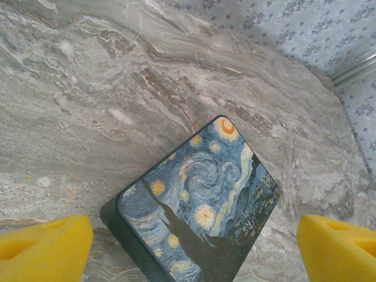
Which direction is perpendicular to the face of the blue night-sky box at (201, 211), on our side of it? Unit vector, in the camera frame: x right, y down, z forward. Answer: x=0.52, y=-0.34, z=-0.78
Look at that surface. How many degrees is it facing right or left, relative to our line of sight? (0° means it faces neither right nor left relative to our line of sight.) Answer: 35° right.
